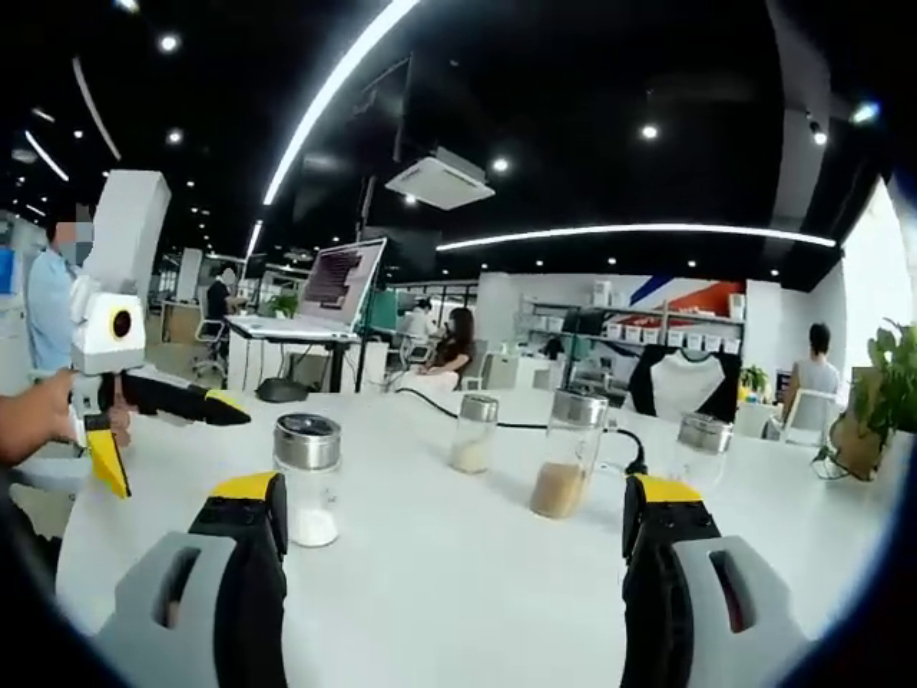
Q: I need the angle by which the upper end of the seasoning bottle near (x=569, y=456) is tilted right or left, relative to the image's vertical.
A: right by 16°
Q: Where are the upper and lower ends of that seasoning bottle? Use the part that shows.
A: (x=585, y=394) and (x=550, y=517)
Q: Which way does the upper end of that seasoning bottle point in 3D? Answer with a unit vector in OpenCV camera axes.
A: x=0.18, y=-0.98, z=0.00
